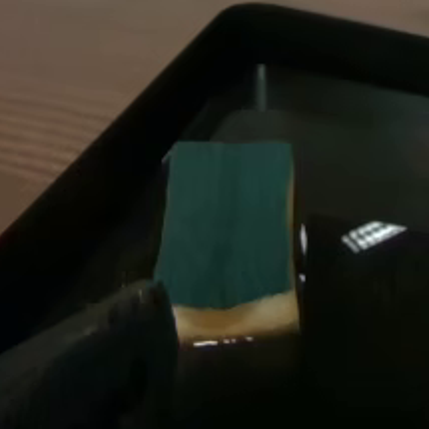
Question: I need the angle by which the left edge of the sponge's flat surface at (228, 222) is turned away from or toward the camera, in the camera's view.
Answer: away from the camera by 4°

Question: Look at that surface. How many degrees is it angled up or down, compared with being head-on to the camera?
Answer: up by 42°

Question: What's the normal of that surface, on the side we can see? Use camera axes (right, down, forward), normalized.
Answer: [-0.06, -0.67, -0.74]

